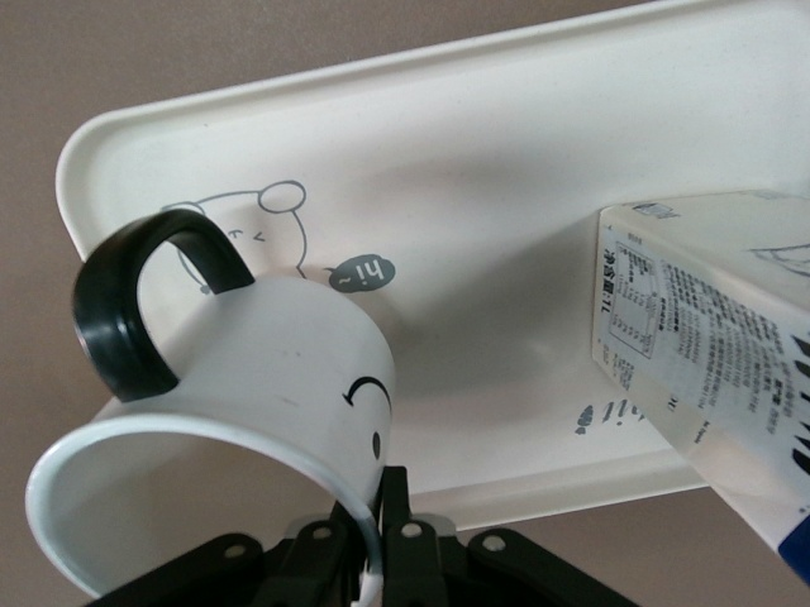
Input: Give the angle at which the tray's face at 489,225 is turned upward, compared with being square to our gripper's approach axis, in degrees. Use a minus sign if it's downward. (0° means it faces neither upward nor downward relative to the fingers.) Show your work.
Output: Normal (right, down, forward): [0.03, 0.38, -0.93]
Fingers: [0.01, -0.08, 1.00]
Result: -18
